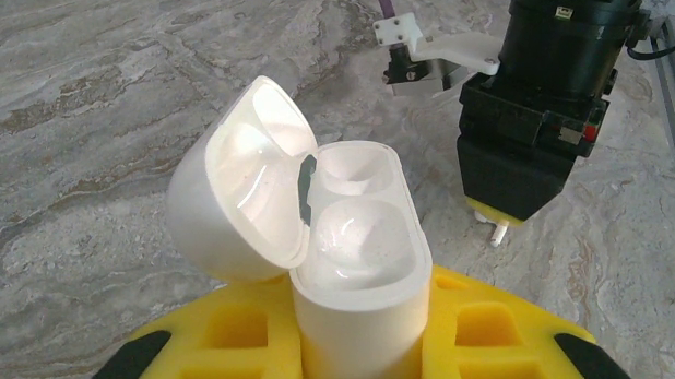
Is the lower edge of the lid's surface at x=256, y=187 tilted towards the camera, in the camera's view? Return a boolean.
True
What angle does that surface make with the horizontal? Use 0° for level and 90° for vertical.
42 degrees.
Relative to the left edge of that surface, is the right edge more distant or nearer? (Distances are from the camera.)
More distant.
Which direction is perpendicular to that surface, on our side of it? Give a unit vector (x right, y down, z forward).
[0.72, -0.50, -0.48]
